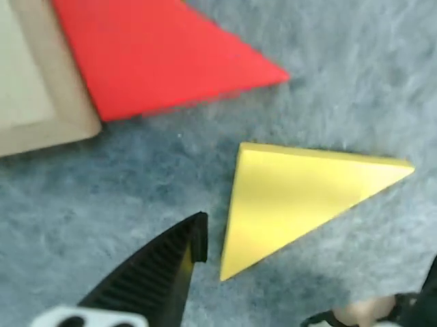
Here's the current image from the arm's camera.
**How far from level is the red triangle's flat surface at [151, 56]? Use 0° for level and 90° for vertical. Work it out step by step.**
Normal (right, down, forward): (-0.06, 0.38, -0.92)
Up: (-0.03, 0.42, -0.91)
Result: 3°

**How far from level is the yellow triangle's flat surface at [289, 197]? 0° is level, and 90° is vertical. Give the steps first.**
Normal (right, down, forward): (-0.03, 0.43, -0.90)
Up: (-0.03, 0.42, -0.91)
Result: 1°

